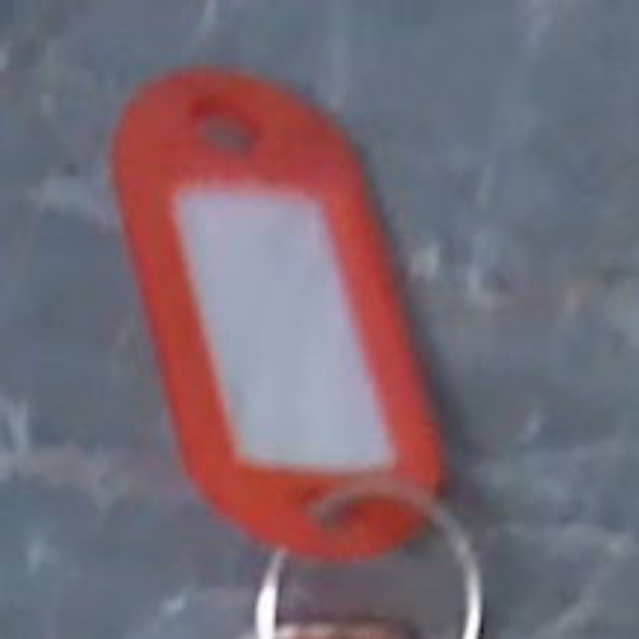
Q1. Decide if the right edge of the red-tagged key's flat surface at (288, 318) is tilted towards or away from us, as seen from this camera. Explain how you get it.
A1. Normal (right, down, forward): [0.27, -0.78, -0.57]
Result: Away from us.

